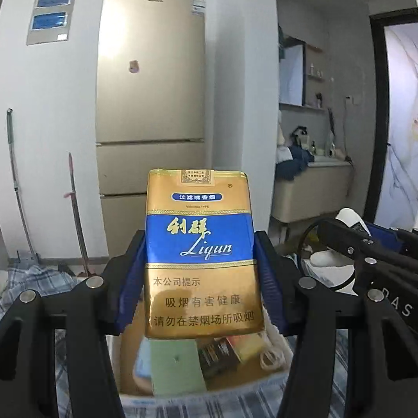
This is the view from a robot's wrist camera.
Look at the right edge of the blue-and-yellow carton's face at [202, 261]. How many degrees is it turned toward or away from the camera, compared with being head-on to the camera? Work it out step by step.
Normal (right, down, forward): [0.10, -0.41, -0.91]
Result: away by 5 deg
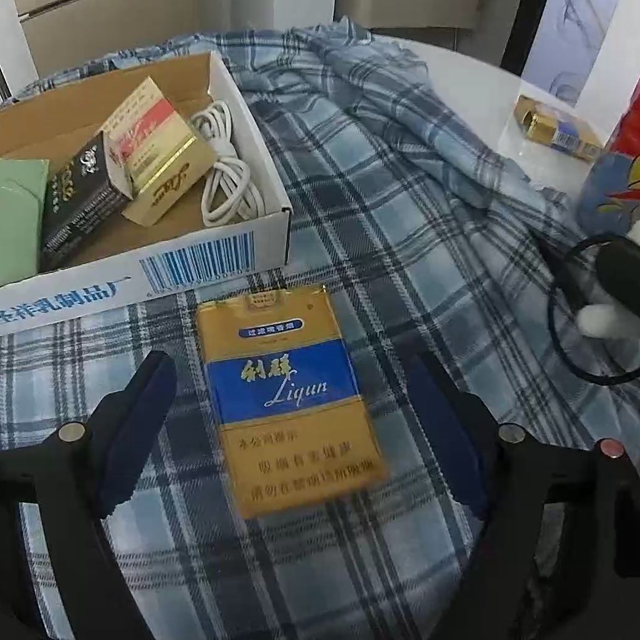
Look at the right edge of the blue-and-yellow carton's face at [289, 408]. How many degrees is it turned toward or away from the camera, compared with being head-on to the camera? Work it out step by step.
Normal (right, down, forward): [0.14, -0.49, -0.86]
Result: away by 4 deg
